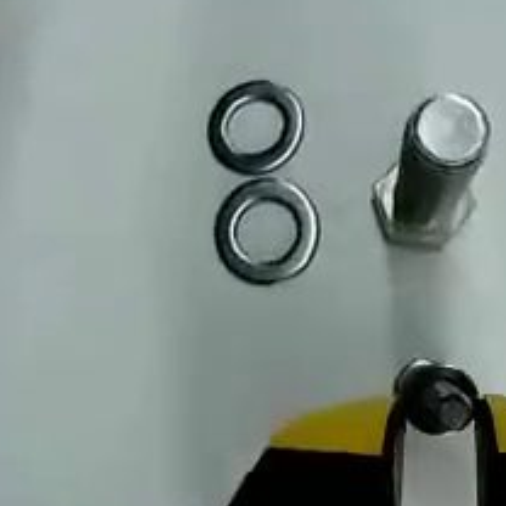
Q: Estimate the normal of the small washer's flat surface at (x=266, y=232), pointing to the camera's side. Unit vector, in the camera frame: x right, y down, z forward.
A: x=-0.22, y=-0.18, z=-0.96
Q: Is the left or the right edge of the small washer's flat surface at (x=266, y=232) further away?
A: Left.
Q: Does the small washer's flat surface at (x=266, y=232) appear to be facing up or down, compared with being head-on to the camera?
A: Up.
